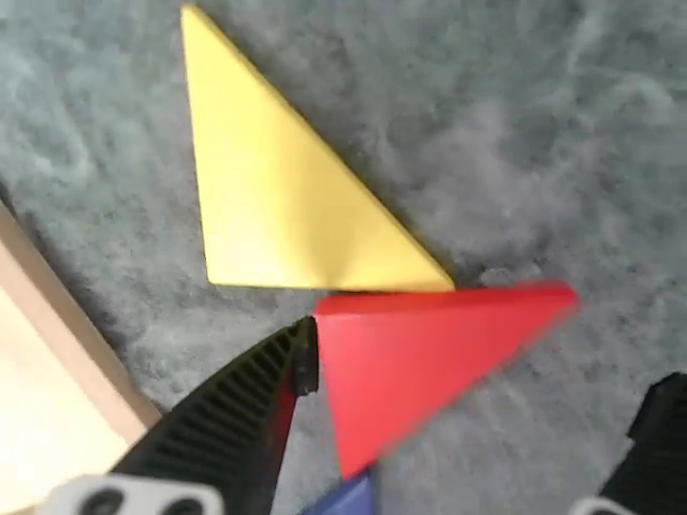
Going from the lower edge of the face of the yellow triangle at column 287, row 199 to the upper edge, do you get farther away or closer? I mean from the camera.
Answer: closer
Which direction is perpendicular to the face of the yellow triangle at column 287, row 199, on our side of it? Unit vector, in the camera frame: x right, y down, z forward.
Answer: [-0.05, 0.41, -0.91]
